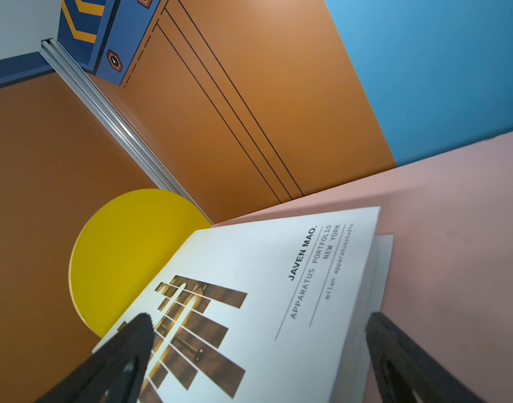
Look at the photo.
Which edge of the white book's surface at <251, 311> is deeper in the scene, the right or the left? Left
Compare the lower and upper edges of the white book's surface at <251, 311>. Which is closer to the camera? Lower
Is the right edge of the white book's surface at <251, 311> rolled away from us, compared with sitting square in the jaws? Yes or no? No
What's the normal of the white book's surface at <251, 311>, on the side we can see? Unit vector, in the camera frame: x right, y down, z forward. [-0.54, -0.73, -0.41]
